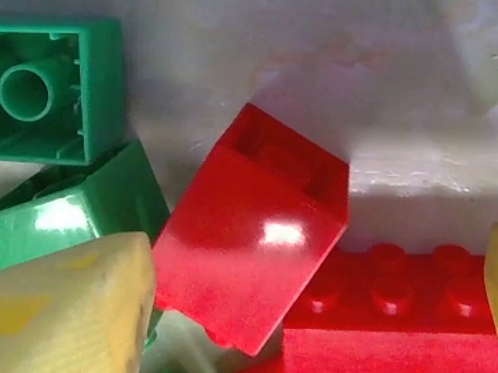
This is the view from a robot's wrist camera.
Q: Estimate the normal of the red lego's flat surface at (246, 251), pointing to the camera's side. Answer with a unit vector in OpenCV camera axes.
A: [-0.19, 0.37, -0.91]
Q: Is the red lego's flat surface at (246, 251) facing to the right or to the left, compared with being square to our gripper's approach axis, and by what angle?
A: to the left by 4 degrees
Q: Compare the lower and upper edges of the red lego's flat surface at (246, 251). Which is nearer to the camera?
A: the upper edge
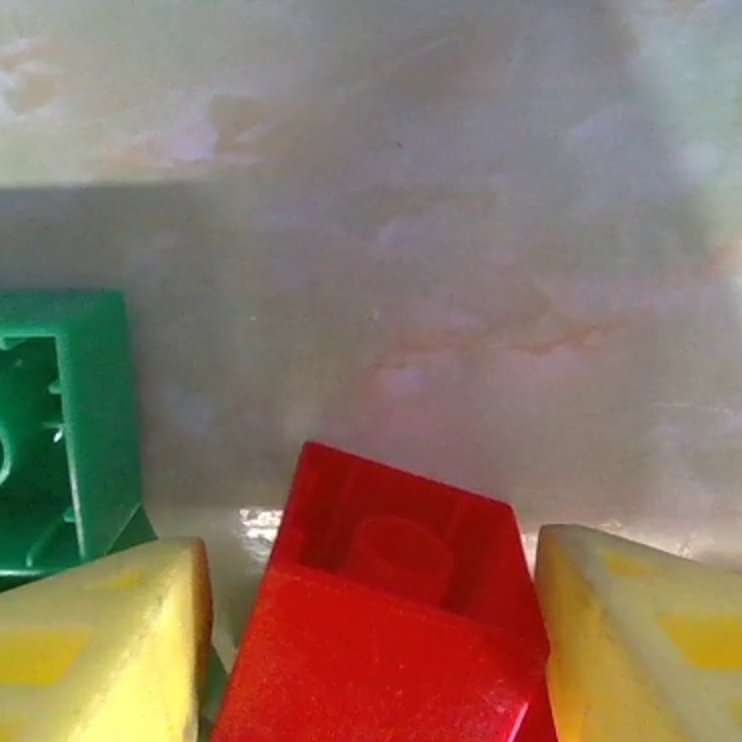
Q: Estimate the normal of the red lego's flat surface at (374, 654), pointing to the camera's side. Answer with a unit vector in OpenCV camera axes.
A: [-0.01, 0.14, -0.99]
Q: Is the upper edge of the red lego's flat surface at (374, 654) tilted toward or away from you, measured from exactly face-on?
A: toward me
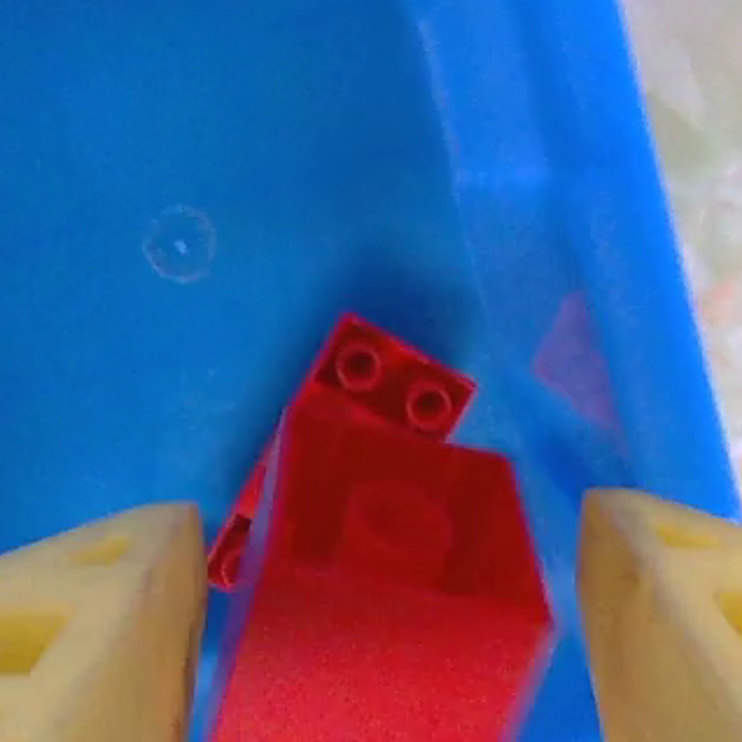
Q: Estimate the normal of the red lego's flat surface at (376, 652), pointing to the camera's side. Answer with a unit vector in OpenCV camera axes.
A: [-0.03, 0.42, -0.91]
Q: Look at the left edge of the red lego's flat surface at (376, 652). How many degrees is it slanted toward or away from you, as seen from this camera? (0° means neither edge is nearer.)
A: away from me by 2 degrees
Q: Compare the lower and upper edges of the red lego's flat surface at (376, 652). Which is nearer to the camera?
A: the upper edge
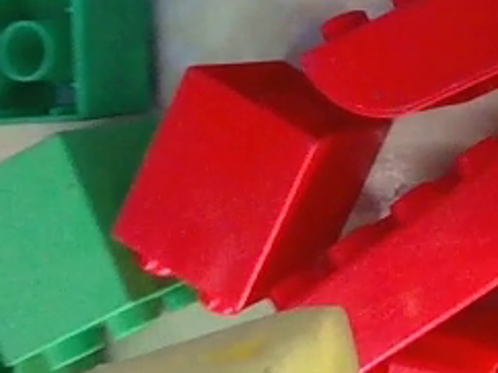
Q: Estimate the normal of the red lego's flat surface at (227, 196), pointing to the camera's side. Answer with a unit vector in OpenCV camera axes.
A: [-0.57, 0.14, -0.81]
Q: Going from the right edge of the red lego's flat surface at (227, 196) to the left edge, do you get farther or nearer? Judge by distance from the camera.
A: farther
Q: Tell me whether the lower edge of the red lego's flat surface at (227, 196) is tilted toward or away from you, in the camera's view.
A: away from me
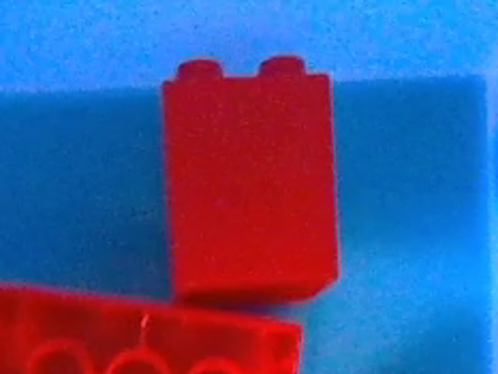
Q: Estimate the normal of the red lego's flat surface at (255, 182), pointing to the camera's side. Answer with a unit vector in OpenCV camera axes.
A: [0.13, -0.24, -0.96]
